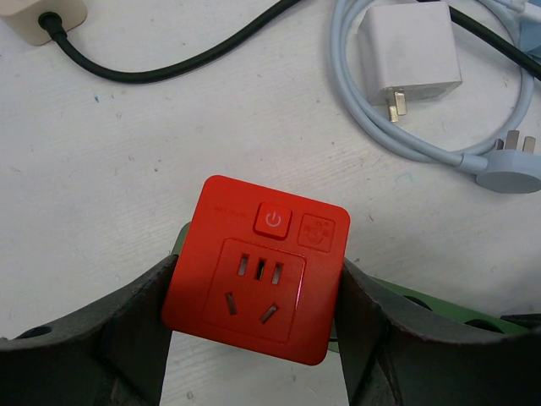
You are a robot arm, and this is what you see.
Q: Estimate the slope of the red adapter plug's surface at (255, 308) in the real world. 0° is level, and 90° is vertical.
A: 11 deg
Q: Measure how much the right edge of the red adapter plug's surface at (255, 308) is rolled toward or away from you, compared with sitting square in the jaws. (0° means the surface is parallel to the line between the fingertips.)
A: away from me by 2 deg
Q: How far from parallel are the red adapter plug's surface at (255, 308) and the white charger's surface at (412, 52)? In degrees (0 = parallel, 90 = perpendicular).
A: 13 deg
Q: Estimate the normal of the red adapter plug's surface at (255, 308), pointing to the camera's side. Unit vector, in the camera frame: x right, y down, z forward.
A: x=0.04, y=-0.31, z=-0.95
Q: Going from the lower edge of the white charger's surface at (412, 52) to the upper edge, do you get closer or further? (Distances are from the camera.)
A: further
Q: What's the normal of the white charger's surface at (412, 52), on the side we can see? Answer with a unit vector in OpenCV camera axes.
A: x=0.02, y=-0.09, z=-1.00
